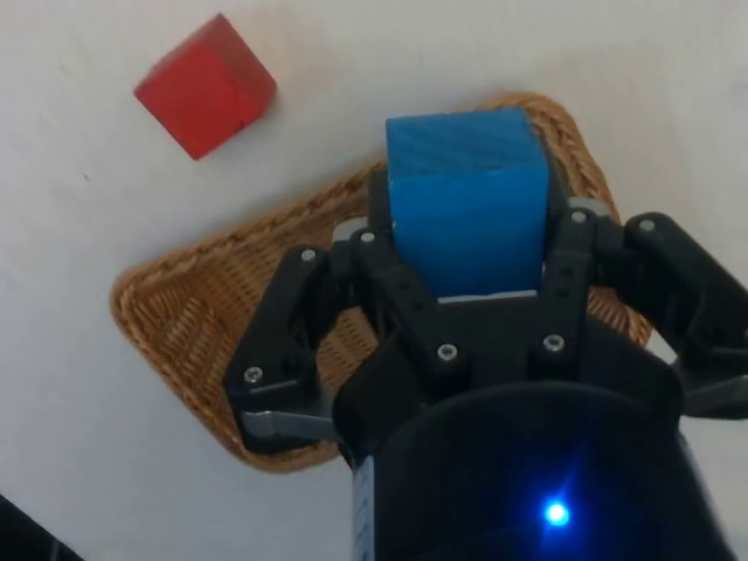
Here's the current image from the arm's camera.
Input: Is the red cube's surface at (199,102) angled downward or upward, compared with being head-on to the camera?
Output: Down
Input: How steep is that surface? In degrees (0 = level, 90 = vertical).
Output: 1 degree
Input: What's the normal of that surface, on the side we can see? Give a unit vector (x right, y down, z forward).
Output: (-0.03, 0.56, -0.83)
